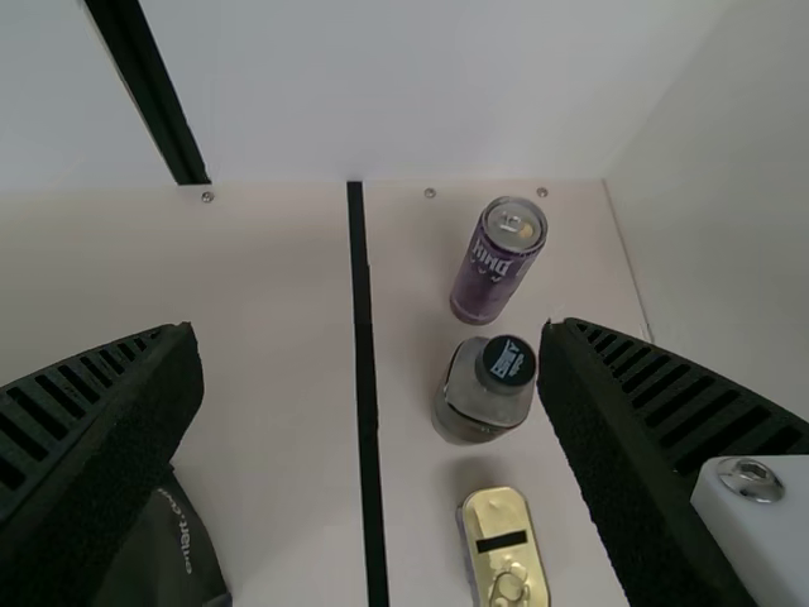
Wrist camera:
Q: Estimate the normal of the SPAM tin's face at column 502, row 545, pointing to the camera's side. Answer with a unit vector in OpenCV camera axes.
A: x=0.05, y=-0.41, z=-0.91
